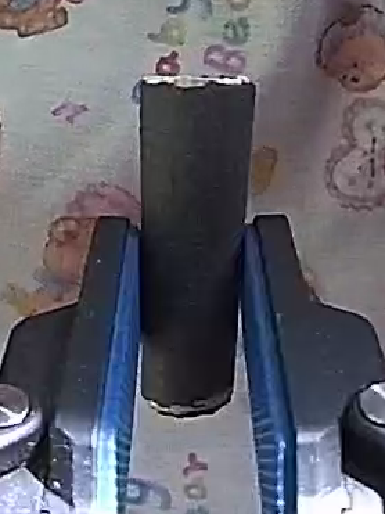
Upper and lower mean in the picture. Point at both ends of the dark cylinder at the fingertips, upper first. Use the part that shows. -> (196, 77) and (187, 415)
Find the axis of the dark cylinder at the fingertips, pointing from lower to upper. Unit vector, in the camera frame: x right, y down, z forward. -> x=0.03, y=-0.97, z=-0.24
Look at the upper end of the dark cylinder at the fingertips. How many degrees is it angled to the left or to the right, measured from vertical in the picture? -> 2° to the right
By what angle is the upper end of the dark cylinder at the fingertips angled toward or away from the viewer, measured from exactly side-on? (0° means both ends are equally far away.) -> 14° toward the viewer
